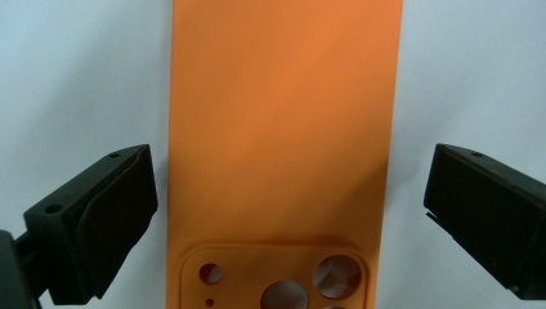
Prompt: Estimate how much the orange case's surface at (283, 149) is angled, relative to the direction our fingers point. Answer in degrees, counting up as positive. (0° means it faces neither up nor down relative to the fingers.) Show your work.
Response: Normal (right, down, forward): (0.08, 0.08, -0.99)
Fingers: (0.00, -0.30, 0.95)
Result: 13

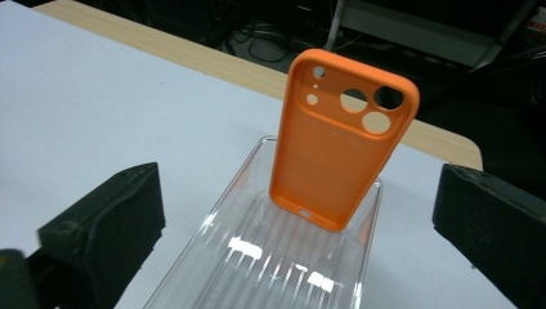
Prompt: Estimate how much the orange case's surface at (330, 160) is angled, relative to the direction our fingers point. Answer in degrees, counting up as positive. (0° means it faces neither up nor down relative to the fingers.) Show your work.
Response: Normal (right, down, forward): (-0.44, 0.63, -0.64)
Fingers: (-0.01, -0.31, 0.95)
Result: -27

